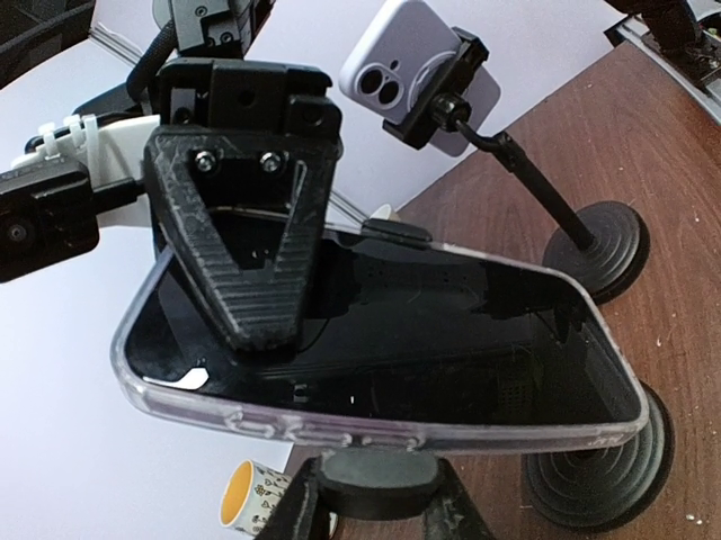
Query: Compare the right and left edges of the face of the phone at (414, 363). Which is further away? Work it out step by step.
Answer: Normal (right, down, forward): (0.21, -0.74, -0.64)
Result: Right
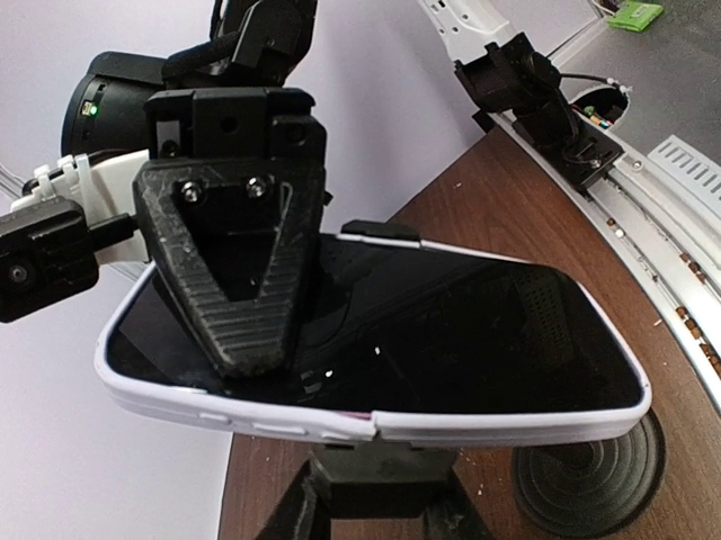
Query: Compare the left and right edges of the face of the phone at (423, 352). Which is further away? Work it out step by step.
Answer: Normal (right, down, forward): (0.10, -0.82, -0.56)
Result: Right
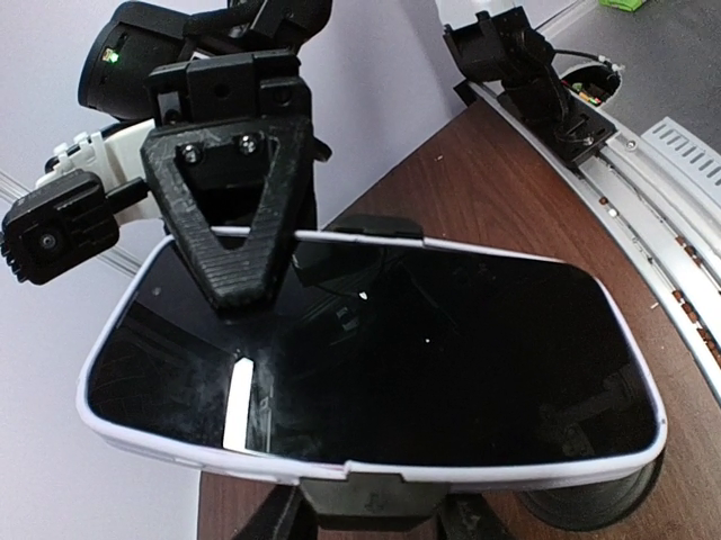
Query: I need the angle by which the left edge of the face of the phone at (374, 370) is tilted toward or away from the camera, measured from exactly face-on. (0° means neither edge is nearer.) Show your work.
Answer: Normal (right, down, forward): (0.05, -0.72, -0.70)
Result: Toward by 5°
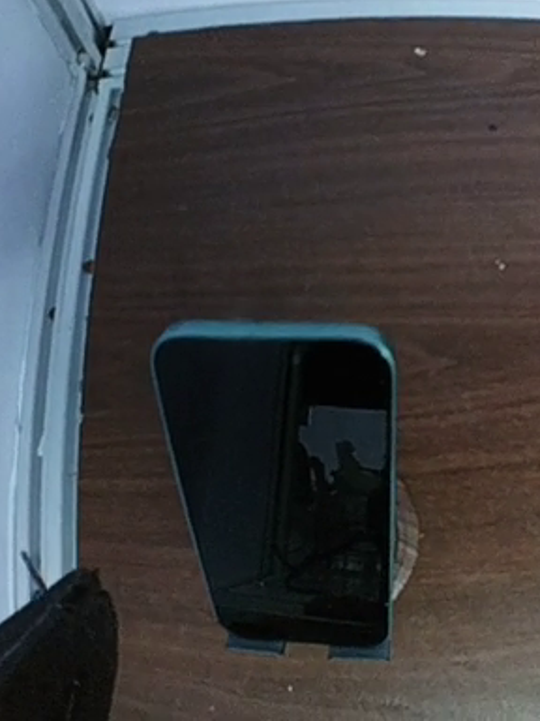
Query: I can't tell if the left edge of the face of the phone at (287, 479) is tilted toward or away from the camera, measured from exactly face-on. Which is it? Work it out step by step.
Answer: Normal (right, down, forward): (-0.17, 0.52, -0.84)
Result: Away
